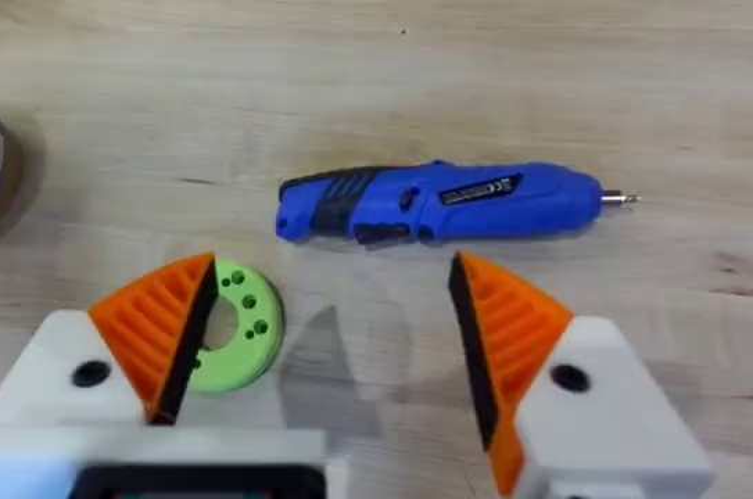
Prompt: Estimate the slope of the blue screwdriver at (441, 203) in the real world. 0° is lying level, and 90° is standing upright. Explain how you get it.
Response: Ends: right (637, 196); left (275, 209)
Axis, left to right (right, down, forward): [0.99, -0.02, -0.11]
Up: [-0.06, -0.28, -0.96]
Result: 3 degrees.

